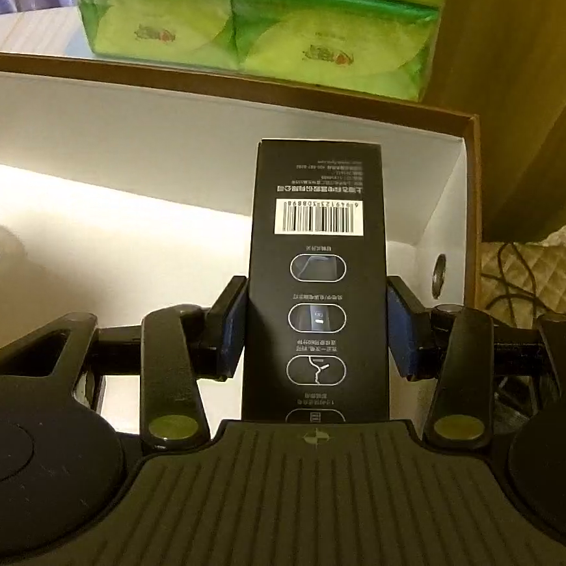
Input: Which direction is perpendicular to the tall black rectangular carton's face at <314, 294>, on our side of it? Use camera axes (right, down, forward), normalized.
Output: x=-0.03, y=-0.25, z=-0.97
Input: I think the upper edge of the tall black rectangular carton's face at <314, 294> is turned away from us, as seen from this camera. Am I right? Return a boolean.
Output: True
